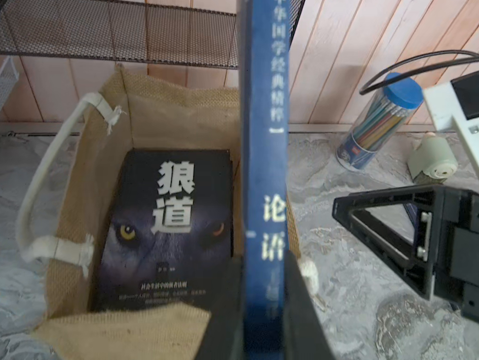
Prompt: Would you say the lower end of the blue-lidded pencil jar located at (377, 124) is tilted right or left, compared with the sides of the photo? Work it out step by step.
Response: Ends: lower (344, 166); upper (412, 79)
Result: Left

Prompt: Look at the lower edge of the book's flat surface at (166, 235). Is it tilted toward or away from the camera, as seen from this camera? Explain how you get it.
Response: Normal (right, down, forward): [0.06, -0.46, -0.89]
Result: Toward the camera

